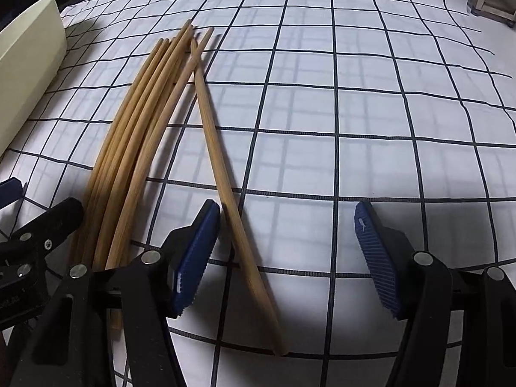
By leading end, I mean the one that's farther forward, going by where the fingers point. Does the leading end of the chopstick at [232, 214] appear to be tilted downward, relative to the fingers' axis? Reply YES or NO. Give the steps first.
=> Ends: upper [196, 68]; lower [283, 354]
Axis, lower to upper (right, down, forward): x=-0.30, y=-0.86, z=0.42
Fingers: x=0.10, y=-0.43, z=0.90
Result: NO
